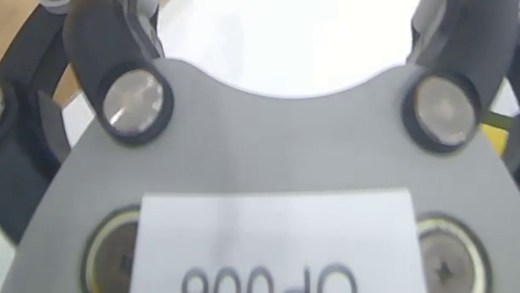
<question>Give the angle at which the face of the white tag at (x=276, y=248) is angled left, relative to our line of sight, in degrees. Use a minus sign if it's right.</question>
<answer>1</answer>
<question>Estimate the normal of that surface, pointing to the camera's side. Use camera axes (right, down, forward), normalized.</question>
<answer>(-0.06, -0.13, -0.99)</answer>
